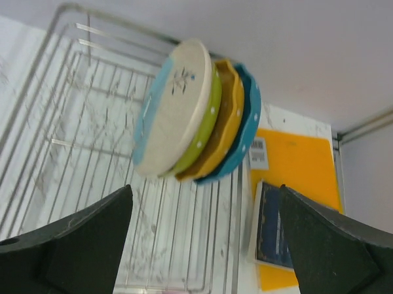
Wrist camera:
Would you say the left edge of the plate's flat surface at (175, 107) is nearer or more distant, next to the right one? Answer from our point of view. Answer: more distant
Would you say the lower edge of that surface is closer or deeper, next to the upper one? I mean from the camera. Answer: closer
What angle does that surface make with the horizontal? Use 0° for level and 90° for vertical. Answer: 71 degrees
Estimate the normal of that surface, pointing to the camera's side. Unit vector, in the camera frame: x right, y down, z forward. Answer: x=-0.79, y=-0.32, z=-0.52
